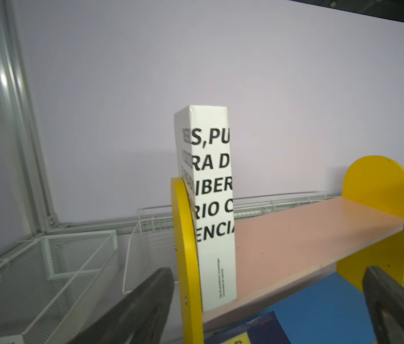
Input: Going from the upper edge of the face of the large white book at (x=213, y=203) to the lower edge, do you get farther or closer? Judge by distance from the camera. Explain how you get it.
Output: Normal (right, down, forward): x=0.19, y=0.19, z=-0.96
Result: farther
